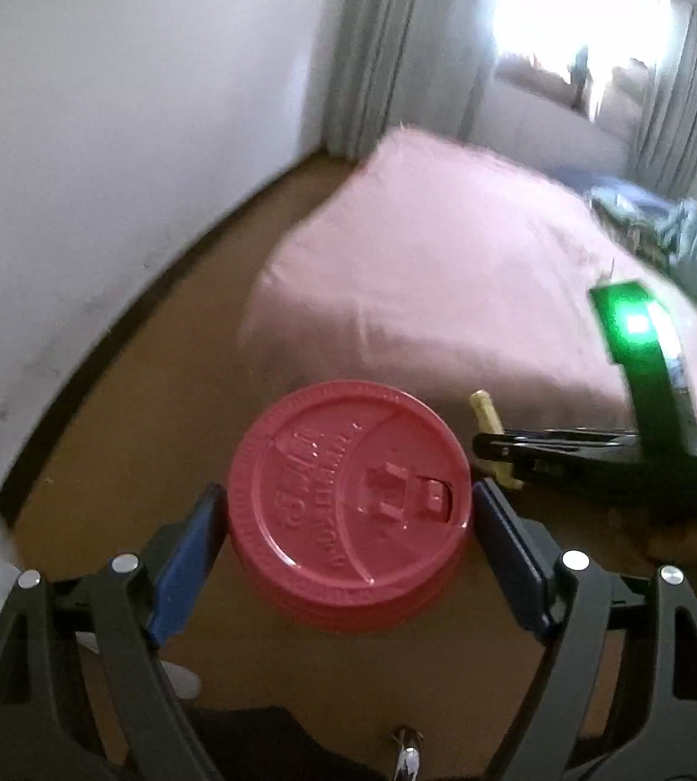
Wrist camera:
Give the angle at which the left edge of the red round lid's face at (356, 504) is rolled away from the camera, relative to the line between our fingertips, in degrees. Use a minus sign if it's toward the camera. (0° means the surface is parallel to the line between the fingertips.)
0
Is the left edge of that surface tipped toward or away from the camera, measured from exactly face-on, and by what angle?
2° toward the camera
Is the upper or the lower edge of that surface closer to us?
the lower edge
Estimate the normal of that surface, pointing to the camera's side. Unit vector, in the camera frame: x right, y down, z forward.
[0.01, -0.59, -0.81]
